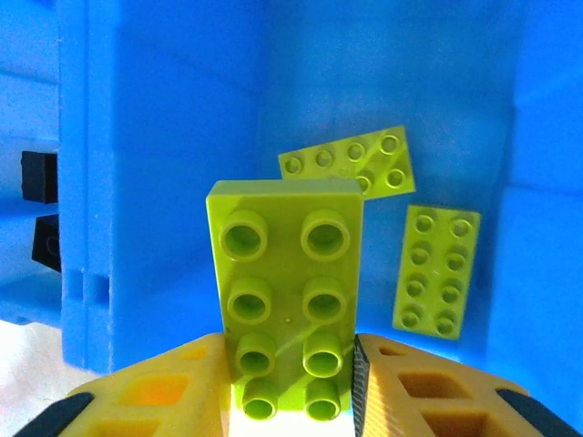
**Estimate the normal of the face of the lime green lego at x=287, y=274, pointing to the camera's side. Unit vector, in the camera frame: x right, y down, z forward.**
(-0.03, 0.37, -0.93)

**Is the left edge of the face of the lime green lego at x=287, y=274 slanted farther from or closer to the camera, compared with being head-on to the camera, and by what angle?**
Farther by 3°

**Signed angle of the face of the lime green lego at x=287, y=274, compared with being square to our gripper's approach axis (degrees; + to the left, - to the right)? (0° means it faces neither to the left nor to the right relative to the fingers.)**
2

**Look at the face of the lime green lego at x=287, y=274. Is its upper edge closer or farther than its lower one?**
Closer

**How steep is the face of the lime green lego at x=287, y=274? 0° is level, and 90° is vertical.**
20°

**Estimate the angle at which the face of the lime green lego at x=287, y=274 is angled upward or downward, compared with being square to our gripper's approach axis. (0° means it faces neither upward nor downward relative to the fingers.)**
Up by 5°

